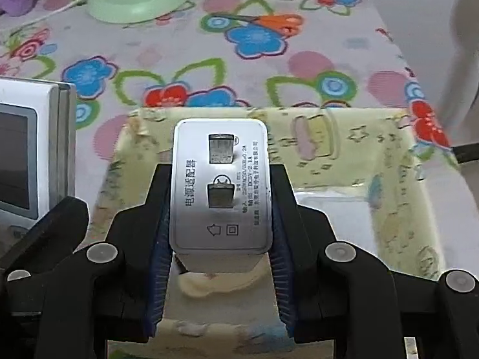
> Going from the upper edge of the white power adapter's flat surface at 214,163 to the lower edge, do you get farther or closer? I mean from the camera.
closer
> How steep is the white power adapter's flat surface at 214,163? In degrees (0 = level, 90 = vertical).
19 deg
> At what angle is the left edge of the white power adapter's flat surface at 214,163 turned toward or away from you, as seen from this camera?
away from me by 3 deg
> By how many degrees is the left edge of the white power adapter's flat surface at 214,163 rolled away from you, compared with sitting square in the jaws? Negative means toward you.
3
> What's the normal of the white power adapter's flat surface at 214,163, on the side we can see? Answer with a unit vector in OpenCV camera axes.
[0.00, -0.29, -0.96]
